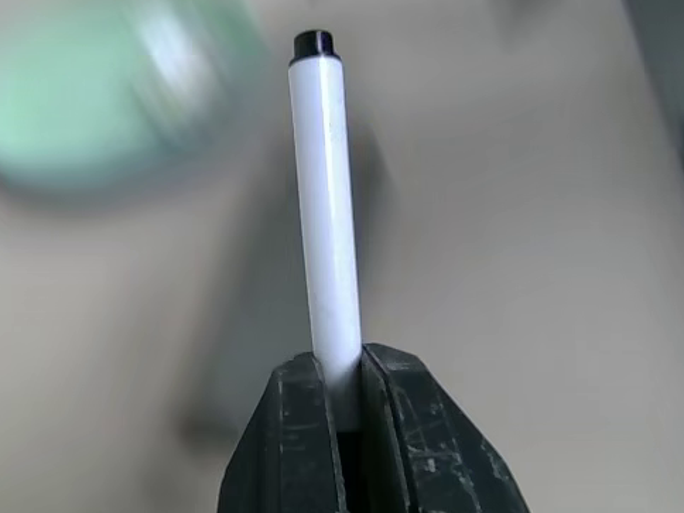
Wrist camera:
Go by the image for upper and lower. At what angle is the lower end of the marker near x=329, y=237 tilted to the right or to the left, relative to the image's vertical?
to the right by 5°

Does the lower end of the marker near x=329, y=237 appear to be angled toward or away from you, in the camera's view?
toward me

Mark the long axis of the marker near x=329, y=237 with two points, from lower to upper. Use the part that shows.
x=345, y=430 and x=311, y=30

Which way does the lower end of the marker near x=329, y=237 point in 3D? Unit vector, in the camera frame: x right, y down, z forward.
(0.09, 0.99, -0.12)

